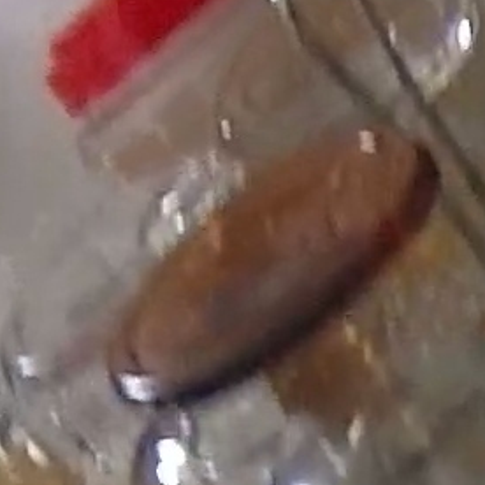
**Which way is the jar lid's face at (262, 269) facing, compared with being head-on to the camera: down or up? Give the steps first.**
Normal (right, down, forward): x=-0.59, y=-0.69, z=-0.41
Result: Up.

